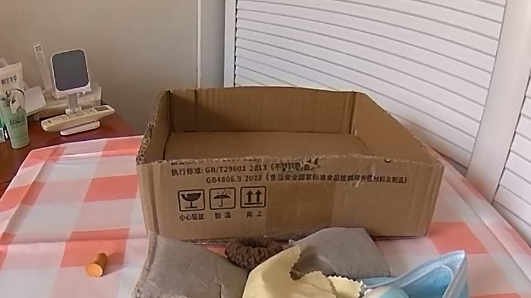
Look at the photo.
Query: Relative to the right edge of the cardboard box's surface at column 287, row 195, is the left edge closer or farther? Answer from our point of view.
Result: closer
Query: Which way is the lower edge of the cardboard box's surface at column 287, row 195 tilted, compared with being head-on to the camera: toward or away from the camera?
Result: away
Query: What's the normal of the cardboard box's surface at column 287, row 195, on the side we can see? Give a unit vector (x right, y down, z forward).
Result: (0.14, 0.38, -0.91)
